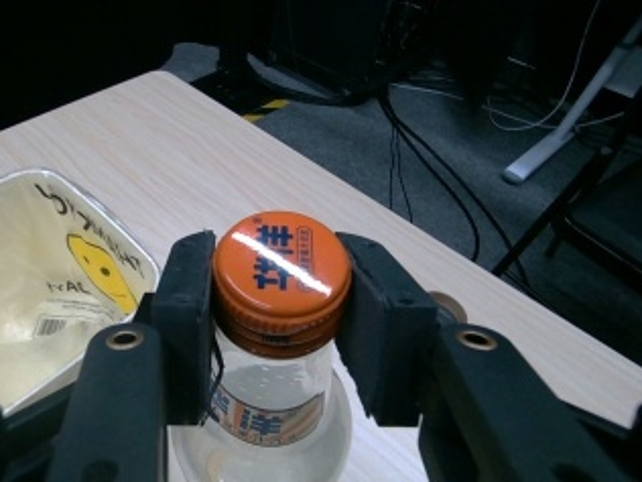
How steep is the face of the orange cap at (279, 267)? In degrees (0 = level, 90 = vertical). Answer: 5°
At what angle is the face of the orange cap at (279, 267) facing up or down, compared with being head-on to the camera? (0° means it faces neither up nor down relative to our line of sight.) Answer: up by 41°
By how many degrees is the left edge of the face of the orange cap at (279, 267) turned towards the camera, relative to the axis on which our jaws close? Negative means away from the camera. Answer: 0
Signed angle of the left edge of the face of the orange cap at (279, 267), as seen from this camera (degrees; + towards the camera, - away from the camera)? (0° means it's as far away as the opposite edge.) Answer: 6
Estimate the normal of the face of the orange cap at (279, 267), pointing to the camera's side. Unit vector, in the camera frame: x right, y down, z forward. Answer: [0.14, -0.70, -0.70]
